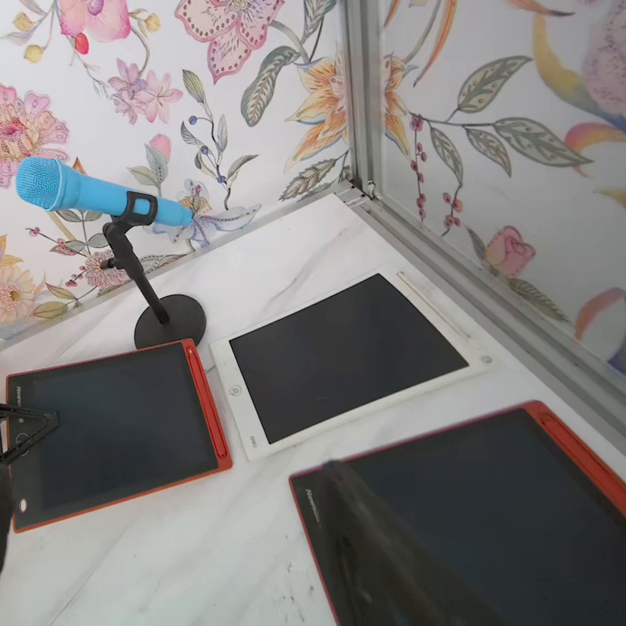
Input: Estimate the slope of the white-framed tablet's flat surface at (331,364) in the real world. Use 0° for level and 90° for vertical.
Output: 0 degrees
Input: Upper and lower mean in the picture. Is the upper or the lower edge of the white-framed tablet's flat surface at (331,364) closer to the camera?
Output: lower
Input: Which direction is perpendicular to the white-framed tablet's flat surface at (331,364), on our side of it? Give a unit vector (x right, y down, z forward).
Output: (-0.11, -0.64, -0.76)
